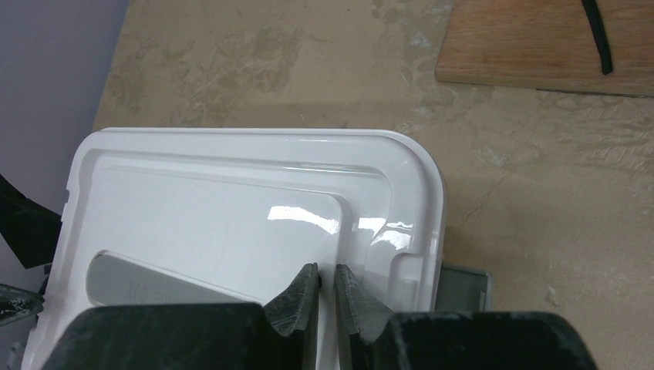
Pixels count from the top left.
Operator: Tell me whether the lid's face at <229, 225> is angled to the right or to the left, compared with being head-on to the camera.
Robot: To the left.
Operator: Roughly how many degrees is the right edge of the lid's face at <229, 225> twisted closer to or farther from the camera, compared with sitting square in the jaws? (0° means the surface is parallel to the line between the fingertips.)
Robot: Closer to the camera by 27°.
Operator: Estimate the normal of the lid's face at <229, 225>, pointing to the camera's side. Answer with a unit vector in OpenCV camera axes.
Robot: (-0.45, -0.18, -0.87)
